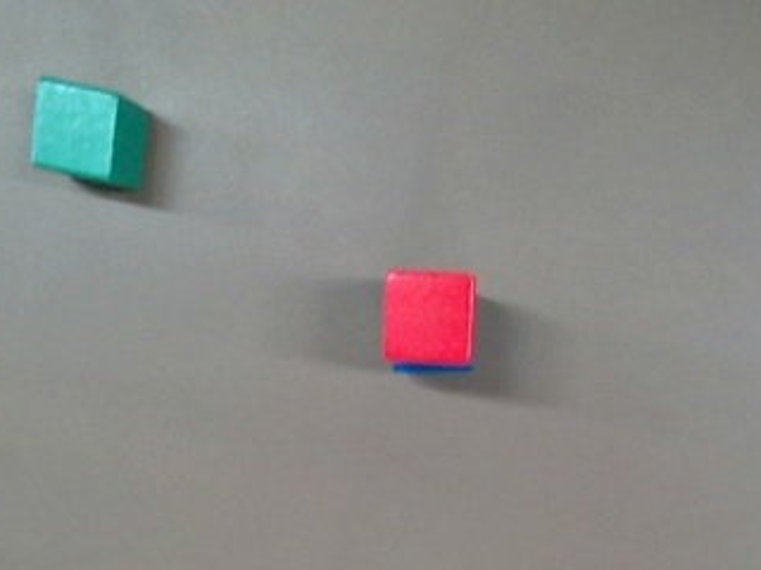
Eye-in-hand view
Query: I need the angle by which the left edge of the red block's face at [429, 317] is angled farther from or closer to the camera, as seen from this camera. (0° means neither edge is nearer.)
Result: farther by 7 degrees
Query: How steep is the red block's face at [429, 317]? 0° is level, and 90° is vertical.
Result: 4 degrees
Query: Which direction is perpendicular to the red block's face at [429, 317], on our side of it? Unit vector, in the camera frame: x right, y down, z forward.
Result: [-0.18, -0.02, -0.98]
